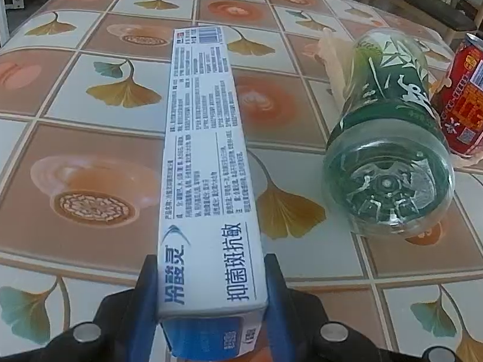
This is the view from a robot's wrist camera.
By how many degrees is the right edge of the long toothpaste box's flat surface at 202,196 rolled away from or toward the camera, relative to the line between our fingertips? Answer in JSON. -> {"direction": "toward", "degrees": 6}
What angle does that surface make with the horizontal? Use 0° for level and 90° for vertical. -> 13 deg
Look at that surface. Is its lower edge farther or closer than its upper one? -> Closer
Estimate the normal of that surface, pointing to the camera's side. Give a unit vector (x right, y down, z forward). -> x=-0.02, y=-0.66, z=-0.75
